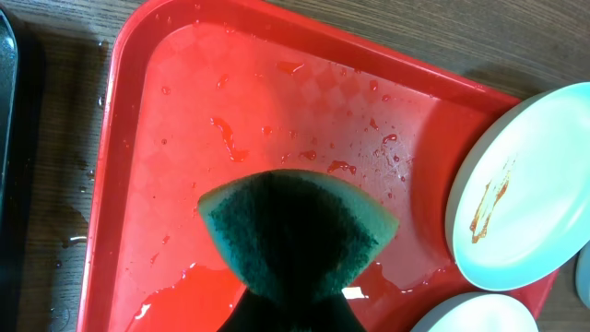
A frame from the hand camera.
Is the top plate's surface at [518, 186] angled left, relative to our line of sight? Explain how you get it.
Normal (right, down, forward): [0.29, 0.32, -0.90]
Result: nope

